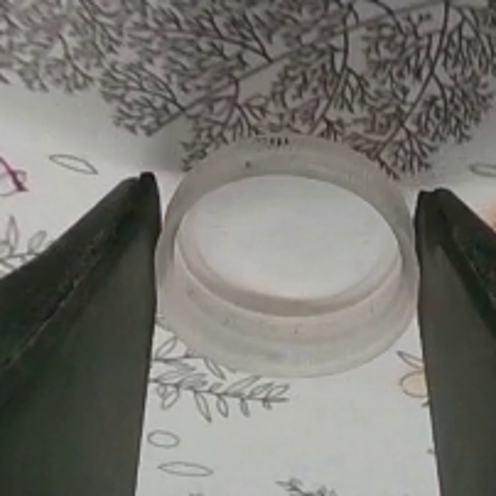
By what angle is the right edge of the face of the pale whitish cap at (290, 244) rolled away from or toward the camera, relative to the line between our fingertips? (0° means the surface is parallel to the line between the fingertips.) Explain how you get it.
Normal (right, down, forward): (-0.06, 0.66, -0.75)
Line between the fingertips: (1.00, 0.01, -0.05)
Result: 1° toward the camera

